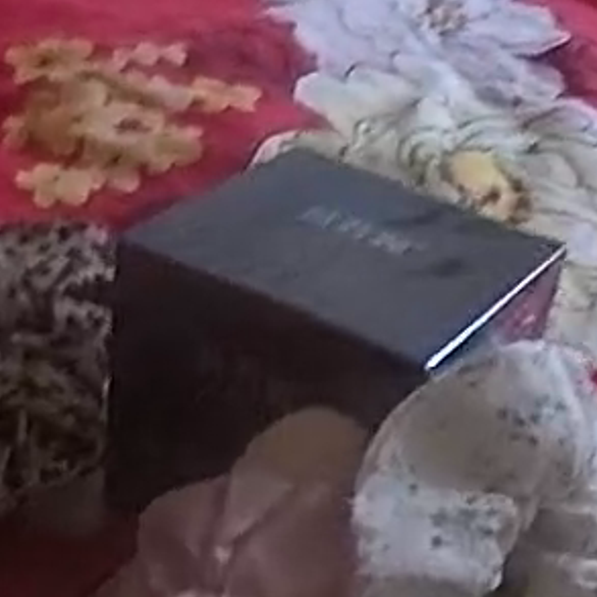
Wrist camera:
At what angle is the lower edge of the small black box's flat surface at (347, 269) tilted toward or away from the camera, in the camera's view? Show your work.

Normal (right, down, forward): [0.13, -0.86, -0.50]
Result: 61 degrees toward.

